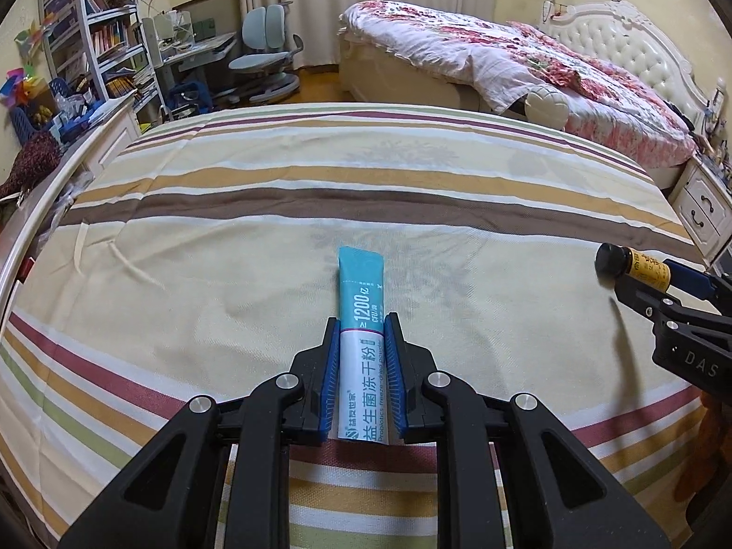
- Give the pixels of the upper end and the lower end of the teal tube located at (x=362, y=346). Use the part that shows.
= (x=361, y=246) and (x=363, y=444)
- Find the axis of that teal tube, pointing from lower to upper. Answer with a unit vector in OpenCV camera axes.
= (-0.02, -0.78, 0.63)
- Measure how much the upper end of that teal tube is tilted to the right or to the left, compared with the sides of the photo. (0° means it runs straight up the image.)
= 0°
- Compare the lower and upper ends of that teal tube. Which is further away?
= upper
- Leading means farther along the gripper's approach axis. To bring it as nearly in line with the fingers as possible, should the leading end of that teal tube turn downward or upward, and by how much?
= turn it 32° down
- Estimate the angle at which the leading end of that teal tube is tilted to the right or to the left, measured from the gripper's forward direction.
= 0°
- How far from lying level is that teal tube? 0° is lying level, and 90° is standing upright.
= 5°
